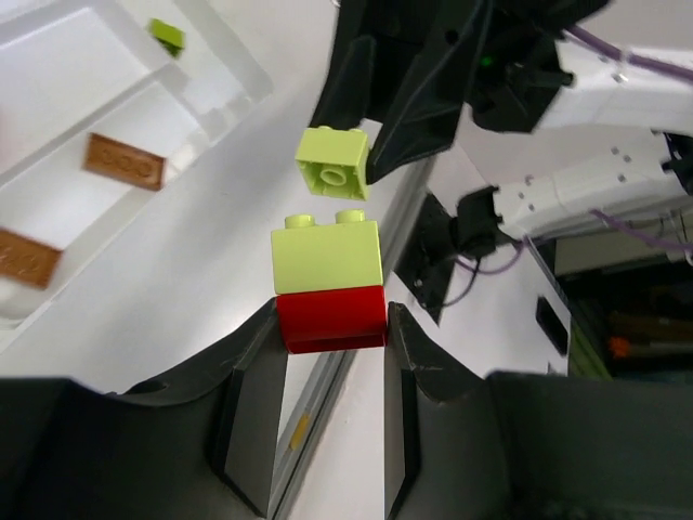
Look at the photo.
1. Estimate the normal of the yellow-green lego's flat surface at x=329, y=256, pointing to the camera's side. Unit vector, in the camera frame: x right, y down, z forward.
x=-0.07, y=-0.03, z=-1.00
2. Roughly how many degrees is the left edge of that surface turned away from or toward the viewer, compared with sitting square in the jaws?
3° away.
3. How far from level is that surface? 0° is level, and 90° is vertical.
50°.
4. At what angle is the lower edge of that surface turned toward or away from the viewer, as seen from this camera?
2° toward.
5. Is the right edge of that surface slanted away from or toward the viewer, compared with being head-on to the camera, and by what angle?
6° toward.
